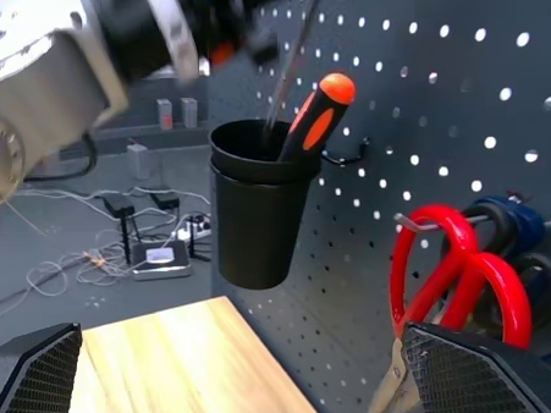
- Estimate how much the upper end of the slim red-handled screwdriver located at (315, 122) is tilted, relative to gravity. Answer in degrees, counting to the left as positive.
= -29
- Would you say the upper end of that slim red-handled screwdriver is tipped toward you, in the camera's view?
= Yes.
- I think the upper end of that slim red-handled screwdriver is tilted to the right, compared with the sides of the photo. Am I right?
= Yes.
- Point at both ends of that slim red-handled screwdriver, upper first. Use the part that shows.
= (347, 76) and (286, 165)
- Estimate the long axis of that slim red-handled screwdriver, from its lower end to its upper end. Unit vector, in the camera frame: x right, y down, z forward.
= [0.52, -0.74, -0.43]
